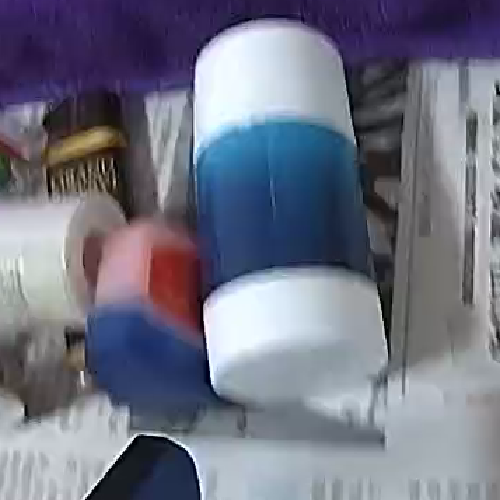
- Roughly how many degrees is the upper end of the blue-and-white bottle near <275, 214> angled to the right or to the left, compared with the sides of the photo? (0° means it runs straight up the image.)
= 8 deg to the left
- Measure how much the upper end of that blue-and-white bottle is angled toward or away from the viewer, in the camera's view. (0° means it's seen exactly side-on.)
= 29 deg away from the viewer
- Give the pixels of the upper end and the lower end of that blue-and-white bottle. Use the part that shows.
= <253, 21> and <307, 407>
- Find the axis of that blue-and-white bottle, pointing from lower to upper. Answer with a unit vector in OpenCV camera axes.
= [-0.12, -0.90, 0.42]
